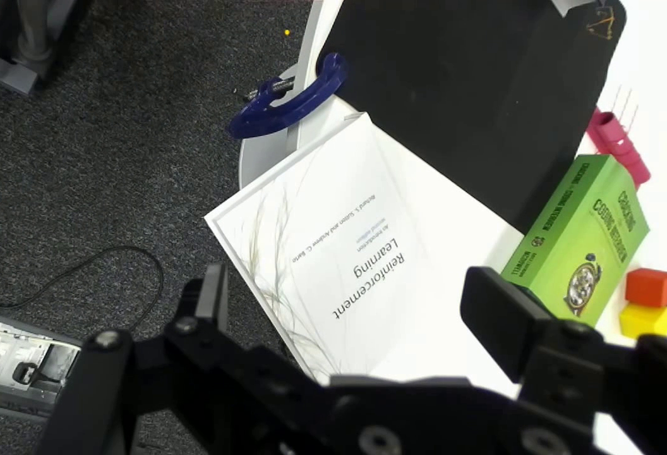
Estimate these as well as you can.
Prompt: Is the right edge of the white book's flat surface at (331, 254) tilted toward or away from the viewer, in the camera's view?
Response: Away from the viewer.

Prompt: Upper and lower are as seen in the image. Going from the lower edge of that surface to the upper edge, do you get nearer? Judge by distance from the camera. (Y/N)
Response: Y

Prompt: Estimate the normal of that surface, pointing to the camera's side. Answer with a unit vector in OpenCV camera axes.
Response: [0.59, 0.13, -0.80]

